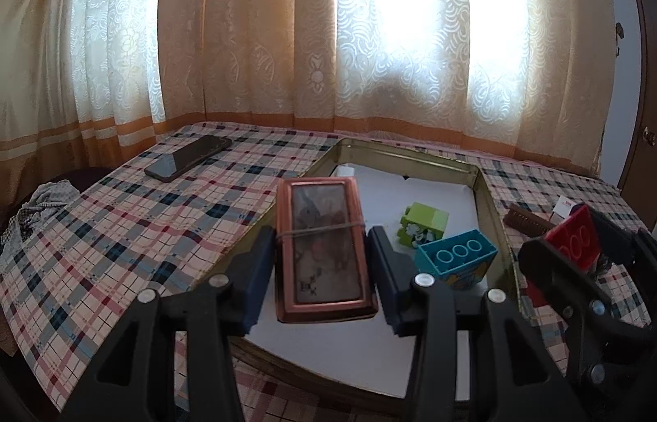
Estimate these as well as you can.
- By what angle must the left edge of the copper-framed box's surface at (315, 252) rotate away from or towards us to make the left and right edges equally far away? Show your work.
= Normal (right, down, forward): x=0.07, y=-0.50, z=-0.86
Result: turn it away from us by 1 degree
